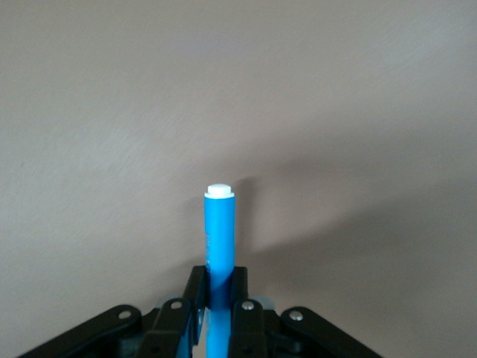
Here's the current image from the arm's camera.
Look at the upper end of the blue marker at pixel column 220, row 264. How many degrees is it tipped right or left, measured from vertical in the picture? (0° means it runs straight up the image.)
right by 1°

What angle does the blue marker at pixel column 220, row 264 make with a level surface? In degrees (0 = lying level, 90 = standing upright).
1°

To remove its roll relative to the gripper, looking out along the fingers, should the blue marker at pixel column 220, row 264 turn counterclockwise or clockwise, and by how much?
turn it counterclockwise by 2°

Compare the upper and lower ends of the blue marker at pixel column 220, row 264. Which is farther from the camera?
lower

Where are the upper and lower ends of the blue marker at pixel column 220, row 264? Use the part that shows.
column 220, row 183 and column 219, row 357

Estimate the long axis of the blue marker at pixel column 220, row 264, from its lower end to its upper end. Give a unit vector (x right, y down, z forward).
(0.02, -1.00, -0.07)

